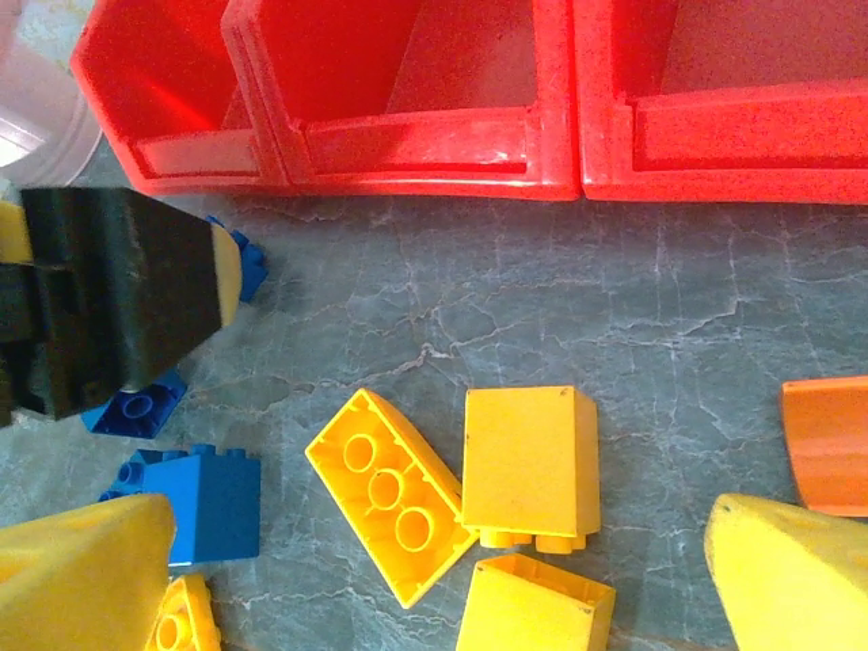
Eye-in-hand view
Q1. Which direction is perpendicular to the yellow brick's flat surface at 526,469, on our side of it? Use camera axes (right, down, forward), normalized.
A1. x=-0.45, y=-0.28, z=-0.85

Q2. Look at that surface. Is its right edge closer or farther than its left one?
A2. Closer

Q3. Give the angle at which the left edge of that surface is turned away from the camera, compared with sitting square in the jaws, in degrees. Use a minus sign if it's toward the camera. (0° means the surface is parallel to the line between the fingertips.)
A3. 26

